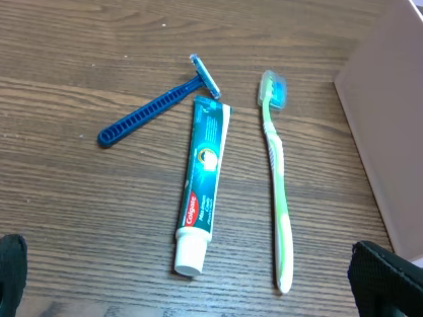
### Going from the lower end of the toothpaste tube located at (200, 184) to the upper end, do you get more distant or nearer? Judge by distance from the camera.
more distant

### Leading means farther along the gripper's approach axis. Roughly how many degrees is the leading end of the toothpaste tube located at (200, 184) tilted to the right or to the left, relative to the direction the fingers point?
8 deg to the right

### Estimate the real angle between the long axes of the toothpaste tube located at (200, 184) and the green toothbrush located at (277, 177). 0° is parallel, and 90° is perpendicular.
5 deg

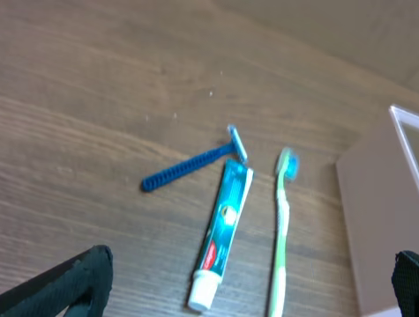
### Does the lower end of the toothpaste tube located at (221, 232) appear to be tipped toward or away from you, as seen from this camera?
toward me

